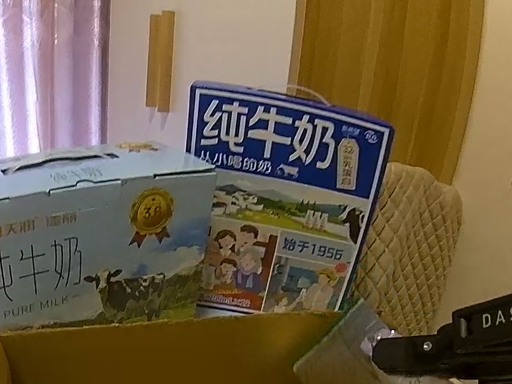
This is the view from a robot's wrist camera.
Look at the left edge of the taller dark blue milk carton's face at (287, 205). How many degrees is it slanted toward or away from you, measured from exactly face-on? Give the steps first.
Normal (right, down, forward): x=0.04, y=0.30, z=-0.95
Result: 6 degrees toward
